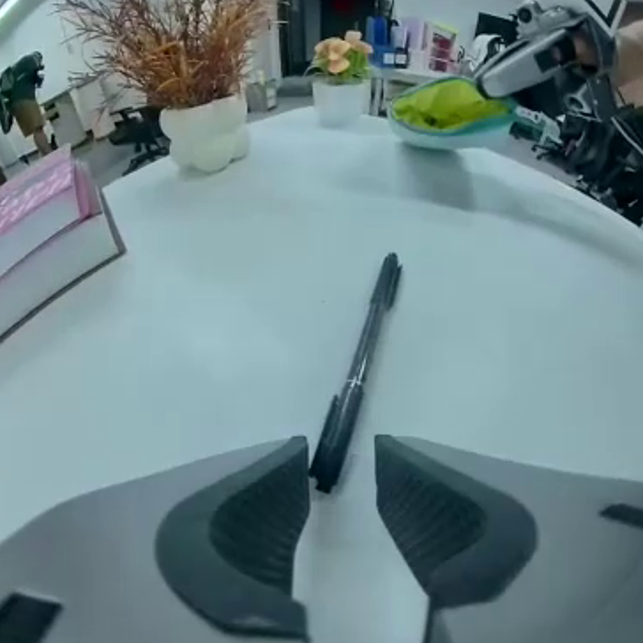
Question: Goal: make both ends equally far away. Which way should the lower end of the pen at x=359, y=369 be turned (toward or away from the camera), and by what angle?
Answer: turn it away from the camera by 32 degrees

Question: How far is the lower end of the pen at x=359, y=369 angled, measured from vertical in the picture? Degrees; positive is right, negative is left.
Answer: -18

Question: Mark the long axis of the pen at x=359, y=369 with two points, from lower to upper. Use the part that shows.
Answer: x=317, y=490 and x=395, y=253

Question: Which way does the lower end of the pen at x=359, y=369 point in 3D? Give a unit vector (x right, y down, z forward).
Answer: (-0.36, 0.77, -0.53)

